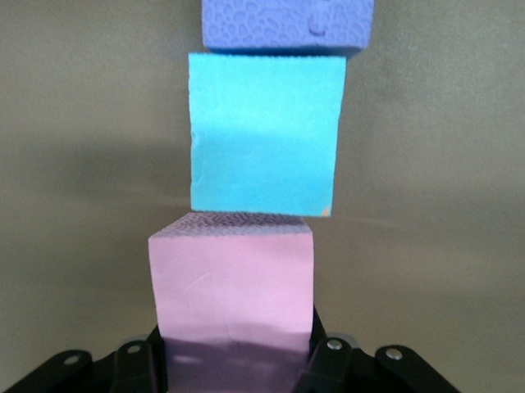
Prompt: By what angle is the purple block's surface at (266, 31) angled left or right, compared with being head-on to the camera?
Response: Left by 3°.

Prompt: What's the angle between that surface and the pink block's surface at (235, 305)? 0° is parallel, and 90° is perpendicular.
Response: 7°.

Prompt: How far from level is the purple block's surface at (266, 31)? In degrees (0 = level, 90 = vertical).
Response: 1°.

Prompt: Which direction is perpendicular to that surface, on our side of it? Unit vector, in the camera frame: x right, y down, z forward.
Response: x=-0.07, y=0.22, z=-0.97

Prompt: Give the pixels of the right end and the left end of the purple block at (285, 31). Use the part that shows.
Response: (370, 31) and (202, 32)

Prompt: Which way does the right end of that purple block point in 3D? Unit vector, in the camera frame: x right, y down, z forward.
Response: x=1.00, y=0.01, z=-0.04

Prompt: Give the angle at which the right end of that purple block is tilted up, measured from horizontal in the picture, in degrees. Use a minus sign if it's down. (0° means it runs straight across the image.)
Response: 0

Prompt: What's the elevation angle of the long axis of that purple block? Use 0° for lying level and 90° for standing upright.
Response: 2°.

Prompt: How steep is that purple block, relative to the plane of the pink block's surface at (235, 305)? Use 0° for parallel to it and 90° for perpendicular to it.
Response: 4°.

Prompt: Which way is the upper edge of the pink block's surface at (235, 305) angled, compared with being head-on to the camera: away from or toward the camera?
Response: Toward.

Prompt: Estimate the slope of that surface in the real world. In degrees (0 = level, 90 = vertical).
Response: 8°.

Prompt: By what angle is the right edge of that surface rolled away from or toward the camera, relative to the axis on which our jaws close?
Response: Away by 1°.

